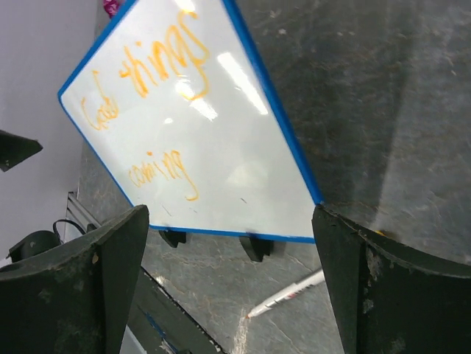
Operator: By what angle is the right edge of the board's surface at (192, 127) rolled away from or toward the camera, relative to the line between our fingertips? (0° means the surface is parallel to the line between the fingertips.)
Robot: 36° toward the camera.
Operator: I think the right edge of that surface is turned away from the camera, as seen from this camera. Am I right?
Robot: No.
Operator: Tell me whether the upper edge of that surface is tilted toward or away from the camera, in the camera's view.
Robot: Toward the camera.
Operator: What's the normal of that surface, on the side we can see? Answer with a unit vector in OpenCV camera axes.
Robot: (-0.57, 0.55, -0.60)
